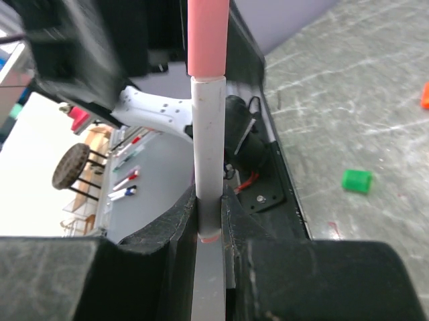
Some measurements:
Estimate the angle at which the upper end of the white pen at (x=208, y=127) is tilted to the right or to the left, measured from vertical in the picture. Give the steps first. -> Ends: upper (x=206, y=0); lower (x=210, y=242)
Result: 1 degree left
